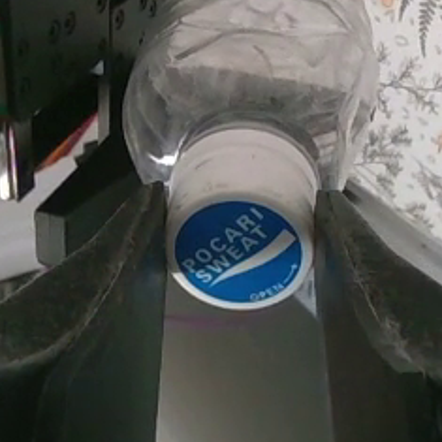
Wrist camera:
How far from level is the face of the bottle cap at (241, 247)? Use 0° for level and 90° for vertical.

56 degrees

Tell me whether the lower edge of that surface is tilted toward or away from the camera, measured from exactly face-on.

away

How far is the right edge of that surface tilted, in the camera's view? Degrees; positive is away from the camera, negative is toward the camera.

-1

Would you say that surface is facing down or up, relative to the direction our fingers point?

up

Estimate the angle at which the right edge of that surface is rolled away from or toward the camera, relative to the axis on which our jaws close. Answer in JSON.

{"direction": "none", "degrees": 0}

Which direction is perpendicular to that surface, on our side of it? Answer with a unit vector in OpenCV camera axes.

[-0.04, 0.49, -0.87]

